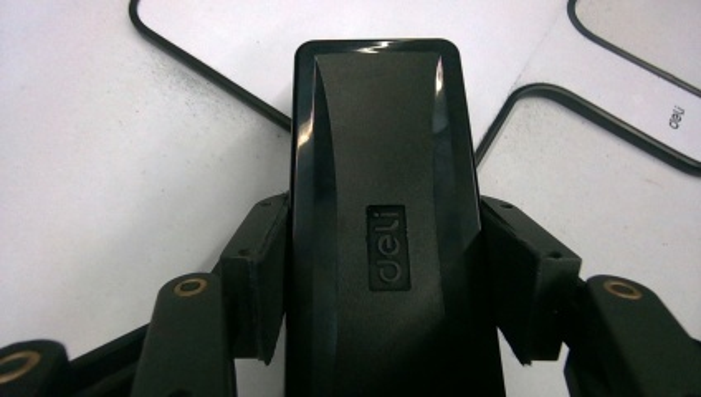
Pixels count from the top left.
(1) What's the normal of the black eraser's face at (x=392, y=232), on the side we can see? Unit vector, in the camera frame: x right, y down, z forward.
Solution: [0.04, -0.30, -0.95]
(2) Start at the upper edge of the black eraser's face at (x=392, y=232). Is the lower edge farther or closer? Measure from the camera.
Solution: closer
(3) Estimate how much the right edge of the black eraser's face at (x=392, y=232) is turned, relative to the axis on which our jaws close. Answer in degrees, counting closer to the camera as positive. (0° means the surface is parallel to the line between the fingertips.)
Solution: -2
